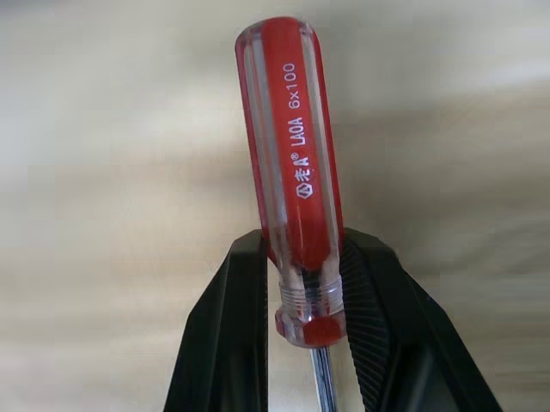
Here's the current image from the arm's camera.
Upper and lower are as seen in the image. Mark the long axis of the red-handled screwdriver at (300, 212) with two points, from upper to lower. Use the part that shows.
(276, 18) and (324, 411)
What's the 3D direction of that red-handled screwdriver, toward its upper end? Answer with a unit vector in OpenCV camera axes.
[-0.13, -0.98, -0.17]
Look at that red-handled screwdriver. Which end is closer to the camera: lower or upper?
the upper end
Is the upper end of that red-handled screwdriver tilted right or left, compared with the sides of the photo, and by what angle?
7 deg left
